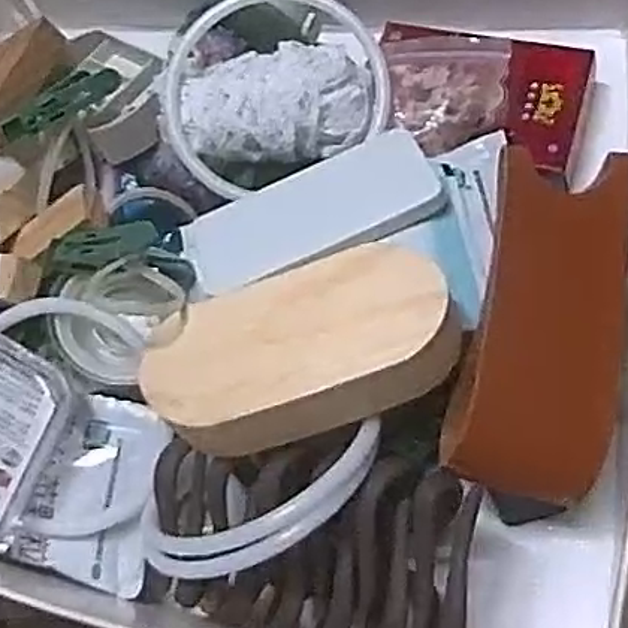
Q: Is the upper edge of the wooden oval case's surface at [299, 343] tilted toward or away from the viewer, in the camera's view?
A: Away.
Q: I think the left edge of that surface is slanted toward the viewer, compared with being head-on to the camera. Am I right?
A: No.
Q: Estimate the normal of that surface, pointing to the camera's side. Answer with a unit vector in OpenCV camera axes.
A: [-0.30, -0.47, -0.83]
